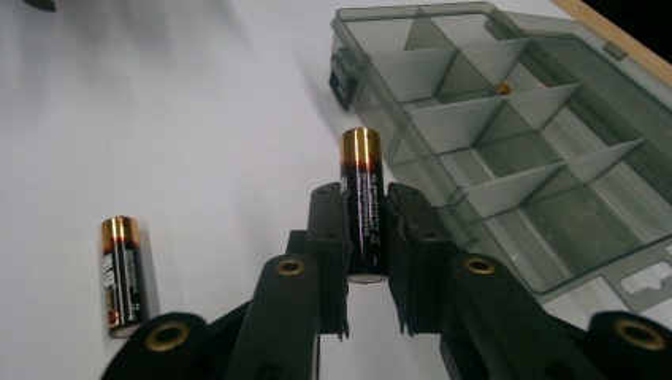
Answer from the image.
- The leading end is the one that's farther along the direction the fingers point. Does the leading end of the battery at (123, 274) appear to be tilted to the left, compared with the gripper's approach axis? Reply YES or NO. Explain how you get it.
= Ends: upper (118, 216); lower (128, 336)
Axis, lower to upper (right, down, forward): [-0.38, -0.77, 0.50]
Fingers: [-0.01, -0.31, 0.95]
Result: YES
